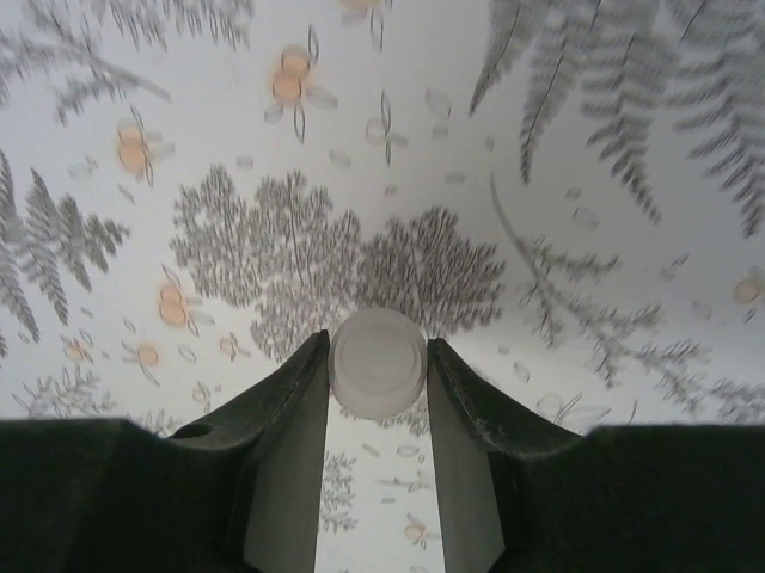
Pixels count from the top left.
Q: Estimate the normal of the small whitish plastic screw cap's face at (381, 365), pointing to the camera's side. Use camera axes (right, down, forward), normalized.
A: [-0.07, 0.19, -0.98]
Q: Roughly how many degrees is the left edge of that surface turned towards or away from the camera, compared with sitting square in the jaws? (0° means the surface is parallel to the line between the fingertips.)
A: away from the camera by 4 degrees
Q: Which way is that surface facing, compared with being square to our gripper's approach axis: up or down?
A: up
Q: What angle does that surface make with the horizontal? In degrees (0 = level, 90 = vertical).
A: 10 degrees
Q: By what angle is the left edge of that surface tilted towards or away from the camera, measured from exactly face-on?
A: away from the camera by 4 degrees
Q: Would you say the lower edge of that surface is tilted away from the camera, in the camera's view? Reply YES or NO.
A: YES
